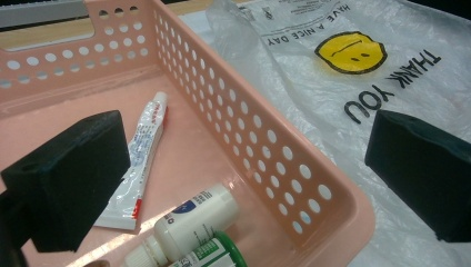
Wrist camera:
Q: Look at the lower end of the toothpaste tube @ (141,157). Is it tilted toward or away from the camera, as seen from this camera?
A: Toward the camera
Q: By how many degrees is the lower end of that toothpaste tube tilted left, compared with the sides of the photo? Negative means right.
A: 16
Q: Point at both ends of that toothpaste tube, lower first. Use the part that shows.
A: (120,229) and (160,91)
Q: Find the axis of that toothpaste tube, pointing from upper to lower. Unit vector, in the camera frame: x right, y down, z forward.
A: [-0.04, 0.83, -0.56]
